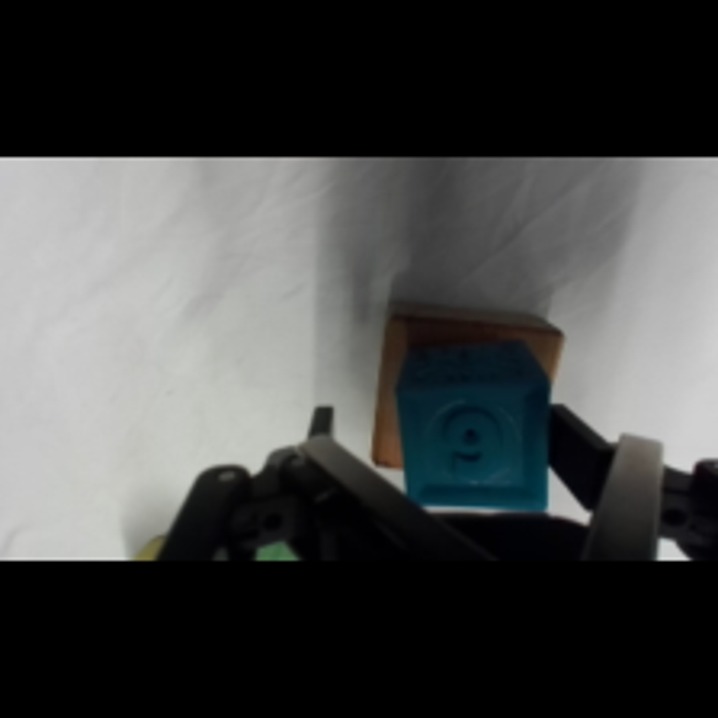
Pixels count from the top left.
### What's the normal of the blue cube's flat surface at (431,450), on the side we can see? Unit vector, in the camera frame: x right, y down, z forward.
(-0.11, 0.18, -0.98)

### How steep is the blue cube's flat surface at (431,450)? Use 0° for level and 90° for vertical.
7 deg

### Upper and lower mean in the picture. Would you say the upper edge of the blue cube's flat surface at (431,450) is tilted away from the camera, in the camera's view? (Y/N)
N

